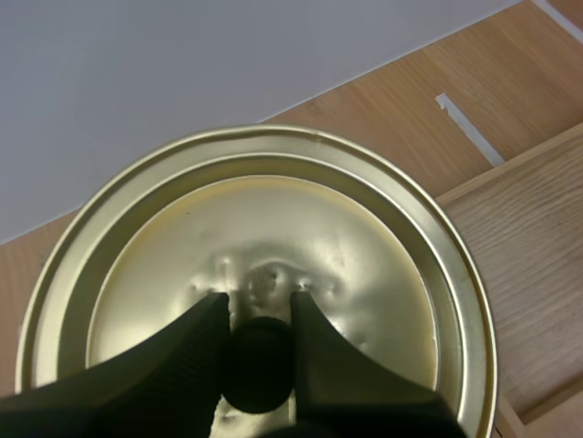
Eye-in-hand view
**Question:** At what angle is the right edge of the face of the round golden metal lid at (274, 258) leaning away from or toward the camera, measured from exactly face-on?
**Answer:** toward by 3°

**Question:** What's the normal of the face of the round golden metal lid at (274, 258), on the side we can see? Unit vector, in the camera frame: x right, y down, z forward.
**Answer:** [0.00, -0.13, -0.99]

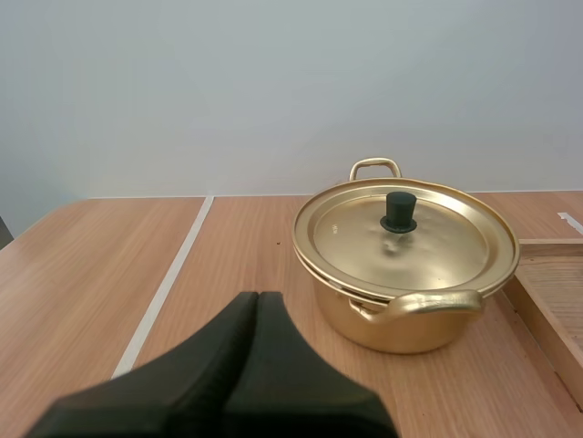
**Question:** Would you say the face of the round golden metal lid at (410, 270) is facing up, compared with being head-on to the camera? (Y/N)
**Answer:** Y

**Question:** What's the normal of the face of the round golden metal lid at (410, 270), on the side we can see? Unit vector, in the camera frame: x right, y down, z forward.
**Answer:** [-0.04, -0.85, -0.52]

